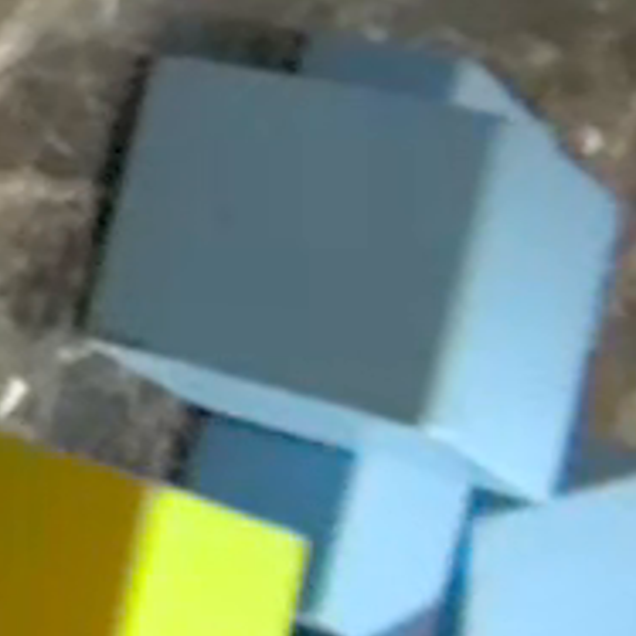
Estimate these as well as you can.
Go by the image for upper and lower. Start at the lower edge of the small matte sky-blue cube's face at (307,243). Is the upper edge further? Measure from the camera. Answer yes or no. Yes.
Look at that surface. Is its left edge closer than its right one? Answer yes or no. No.
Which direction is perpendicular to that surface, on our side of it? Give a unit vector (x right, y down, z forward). x=-0.28, y=-0.23, z=-0.93
